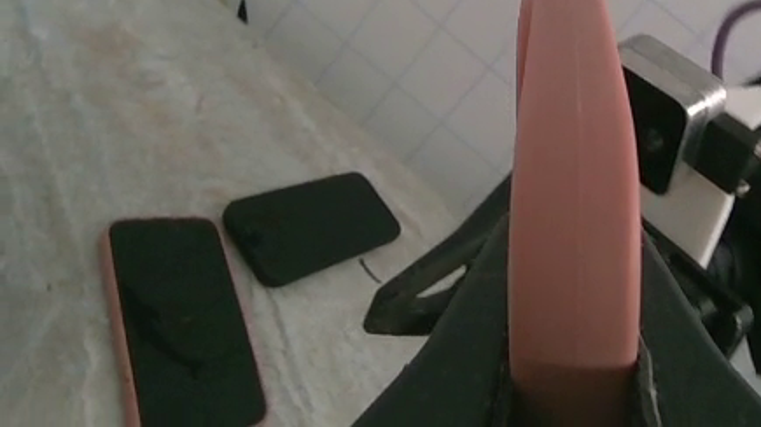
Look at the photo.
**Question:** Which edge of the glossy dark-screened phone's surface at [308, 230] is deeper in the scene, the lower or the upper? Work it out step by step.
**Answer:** Normal (right, down, forward): x=0.54, y=-0.59, z=-0.60
Result: Upper.

